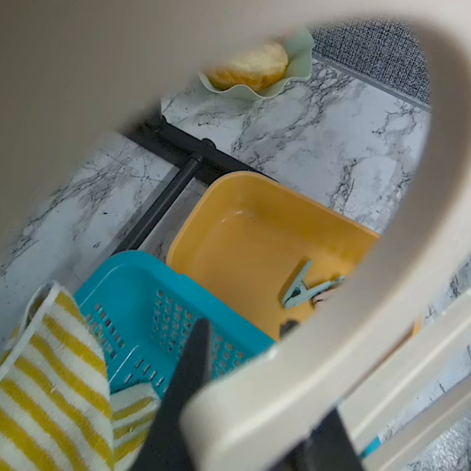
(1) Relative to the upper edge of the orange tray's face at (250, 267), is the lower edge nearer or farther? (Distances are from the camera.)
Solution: Nearer
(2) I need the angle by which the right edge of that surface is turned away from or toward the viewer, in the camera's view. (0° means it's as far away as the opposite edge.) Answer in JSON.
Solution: {"direction": "away", "degrees": 8}
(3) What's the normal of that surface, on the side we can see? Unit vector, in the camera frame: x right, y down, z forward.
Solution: (0.10, -0.44, -0.89)
